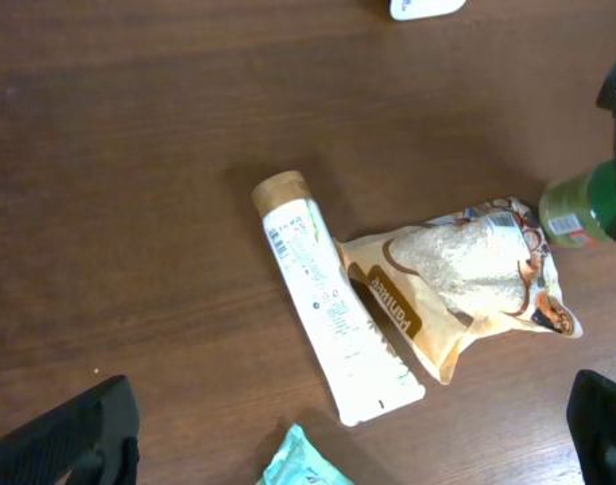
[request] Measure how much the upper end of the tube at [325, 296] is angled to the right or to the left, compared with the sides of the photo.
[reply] 25 degrees left
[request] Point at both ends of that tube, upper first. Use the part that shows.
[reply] [269, 178] and [383, 418]
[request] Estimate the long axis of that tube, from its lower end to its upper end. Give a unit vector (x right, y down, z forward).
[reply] x=-0.42, y=-0.89, z=0.19
